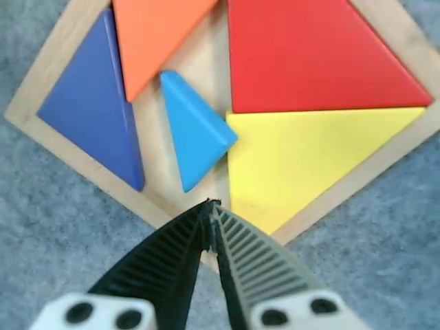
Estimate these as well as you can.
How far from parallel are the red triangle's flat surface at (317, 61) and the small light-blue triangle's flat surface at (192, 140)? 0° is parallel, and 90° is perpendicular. 26 deg.
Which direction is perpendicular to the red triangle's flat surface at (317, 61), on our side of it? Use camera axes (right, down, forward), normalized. (-0.06, 0.42, -0.91)
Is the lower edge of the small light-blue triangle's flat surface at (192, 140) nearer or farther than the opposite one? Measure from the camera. Farther.
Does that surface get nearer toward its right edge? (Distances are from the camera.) Yes.
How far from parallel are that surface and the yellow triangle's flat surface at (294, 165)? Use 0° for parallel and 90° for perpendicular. 26 deg.
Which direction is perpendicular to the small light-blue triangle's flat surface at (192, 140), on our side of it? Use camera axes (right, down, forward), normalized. (-0.49, 0.43, -0.76)
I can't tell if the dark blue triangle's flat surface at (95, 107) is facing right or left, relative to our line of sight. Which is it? Left.
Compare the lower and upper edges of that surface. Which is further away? Lower.
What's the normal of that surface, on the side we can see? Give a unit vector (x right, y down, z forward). (-0.08, 0.42, -0.90)
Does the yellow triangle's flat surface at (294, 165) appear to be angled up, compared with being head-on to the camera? No.
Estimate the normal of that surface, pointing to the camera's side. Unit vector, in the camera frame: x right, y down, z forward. (-0.06, 0.44, -0.90)
